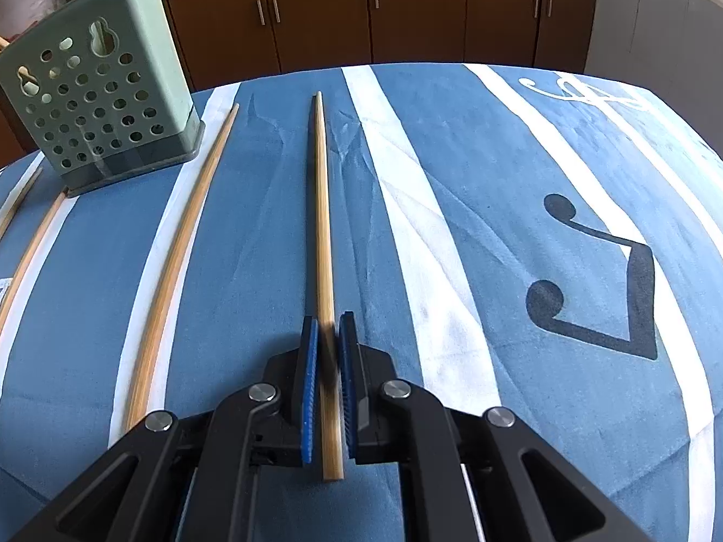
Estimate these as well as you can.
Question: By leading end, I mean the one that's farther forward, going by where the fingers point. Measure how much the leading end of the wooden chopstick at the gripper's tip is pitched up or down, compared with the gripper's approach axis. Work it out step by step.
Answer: Ends: upper column 318, row 91; lower column 333, row 480
Axis, lower to upper (right, down, forward): x=-0.10, y=-0.80, z=0.59
Fingers: x=-0.09, y=-0.34, z=0.94
Result: 34° up.

